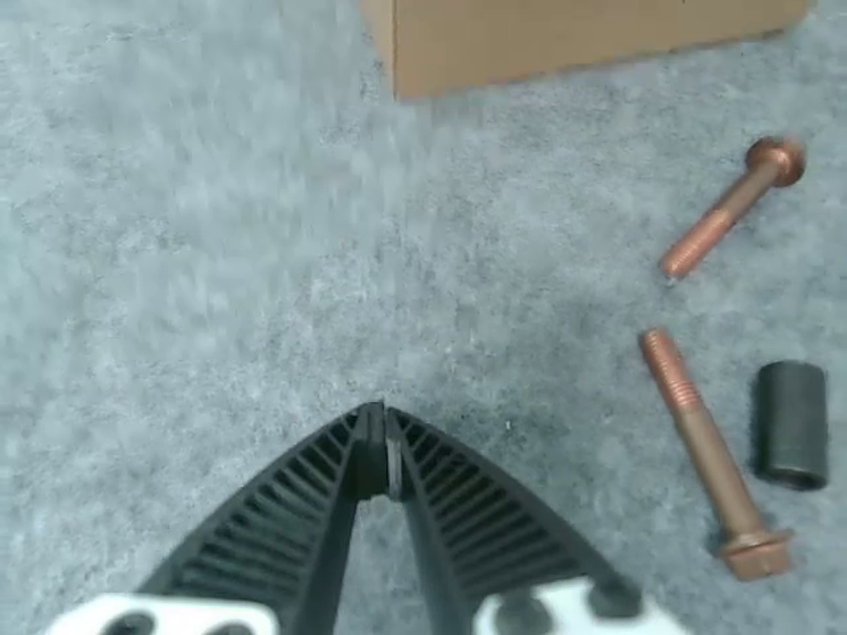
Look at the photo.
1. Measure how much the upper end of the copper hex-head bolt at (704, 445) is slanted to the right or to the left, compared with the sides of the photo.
to the left by 25 degrees
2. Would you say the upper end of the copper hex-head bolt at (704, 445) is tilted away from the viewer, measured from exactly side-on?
yep
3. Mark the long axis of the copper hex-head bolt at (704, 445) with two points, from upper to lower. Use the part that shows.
(650, 330) and (765, 577)
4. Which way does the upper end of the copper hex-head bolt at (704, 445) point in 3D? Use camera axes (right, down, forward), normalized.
(-0.20, -0.83, 0.51)
